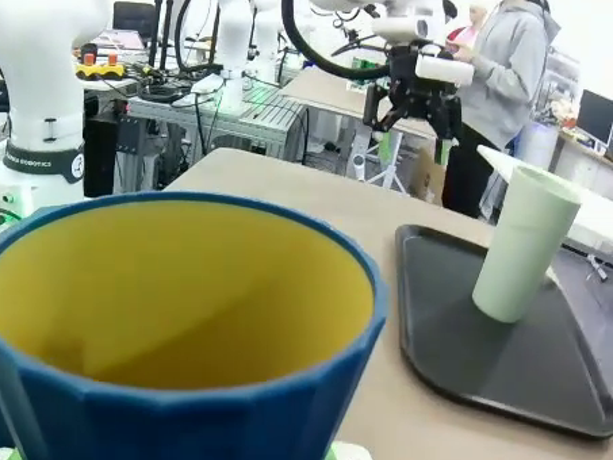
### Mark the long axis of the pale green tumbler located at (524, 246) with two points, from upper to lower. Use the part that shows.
(553, 174) and (490, 317)

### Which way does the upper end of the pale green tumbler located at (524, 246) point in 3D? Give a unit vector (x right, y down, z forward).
(0.20, -0.86, -0.48)

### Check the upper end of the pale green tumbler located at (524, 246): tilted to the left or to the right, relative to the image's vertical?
right

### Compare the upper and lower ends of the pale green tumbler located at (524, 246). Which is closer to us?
upper

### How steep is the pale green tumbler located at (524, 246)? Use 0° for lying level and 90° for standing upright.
86°

